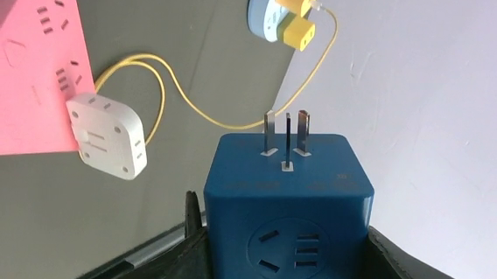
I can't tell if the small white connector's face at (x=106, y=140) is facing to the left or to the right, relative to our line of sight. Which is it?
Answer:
Left.
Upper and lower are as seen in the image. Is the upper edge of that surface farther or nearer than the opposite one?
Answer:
Nearer.
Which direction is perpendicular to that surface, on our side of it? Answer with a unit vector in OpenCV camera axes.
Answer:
[-0.39, 0.52, -0.76]
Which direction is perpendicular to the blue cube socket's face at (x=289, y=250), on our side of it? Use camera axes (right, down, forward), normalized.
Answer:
[-0.06, 0.35, -0.94]
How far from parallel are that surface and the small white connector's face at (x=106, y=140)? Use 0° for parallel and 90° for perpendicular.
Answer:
24 degrees.
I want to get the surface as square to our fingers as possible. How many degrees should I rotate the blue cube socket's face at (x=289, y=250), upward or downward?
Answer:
Turn it down by 21 degrees.
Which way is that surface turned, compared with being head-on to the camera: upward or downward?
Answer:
Down.
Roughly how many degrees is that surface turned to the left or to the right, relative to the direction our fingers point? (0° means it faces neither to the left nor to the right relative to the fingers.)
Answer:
Right by 3 degrees.
